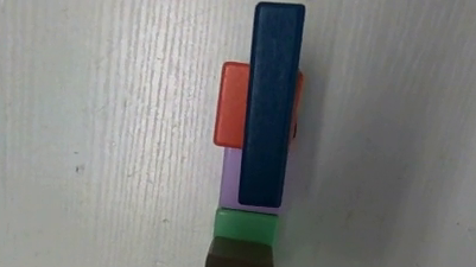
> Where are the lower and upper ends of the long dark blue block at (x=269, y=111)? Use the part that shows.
(x=259, y=205) and (x=280, y=3)
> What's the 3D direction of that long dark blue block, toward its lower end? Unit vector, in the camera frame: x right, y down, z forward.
(-0.07, 0.99, 0.07)
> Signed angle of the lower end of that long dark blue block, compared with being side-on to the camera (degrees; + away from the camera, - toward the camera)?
2
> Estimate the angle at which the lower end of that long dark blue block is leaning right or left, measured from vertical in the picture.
Left by 6°
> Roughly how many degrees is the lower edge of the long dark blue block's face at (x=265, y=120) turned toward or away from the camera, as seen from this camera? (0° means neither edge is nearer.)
Away by 3°
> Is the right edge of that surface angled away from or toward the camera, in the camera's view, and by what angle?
Away by 3°
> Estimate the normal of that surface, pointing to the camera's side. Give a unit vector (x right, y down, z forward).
(0.00, 0.08, -1.00)
